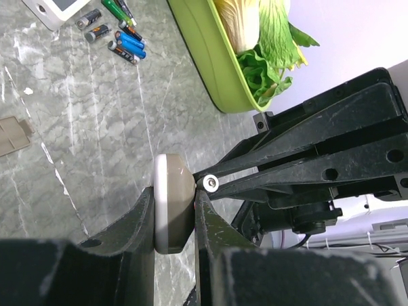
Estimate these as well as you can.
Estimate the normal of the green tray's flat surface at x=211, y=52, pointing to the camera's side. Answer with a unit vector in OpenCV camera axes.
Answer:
x=-0.56, y=0.47, z=-0.68
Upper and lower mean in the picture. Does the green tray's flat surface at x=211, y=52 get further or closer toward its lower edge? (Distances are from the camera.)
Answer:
Further.
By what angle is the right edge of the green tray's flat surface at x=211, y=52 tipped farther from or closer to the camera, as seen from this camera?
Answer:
Closer by 33 degrees.
